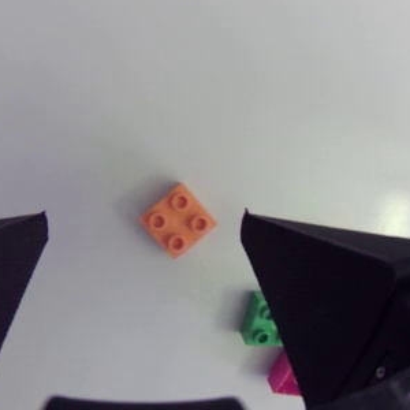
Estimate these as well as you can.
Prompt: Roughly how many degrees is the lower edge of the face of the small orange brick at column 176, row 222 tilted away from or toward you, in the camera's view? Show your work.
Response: Normal (right, down, forward): x=0.11, y=0.07, z=-0.99
Result: 7° away from me

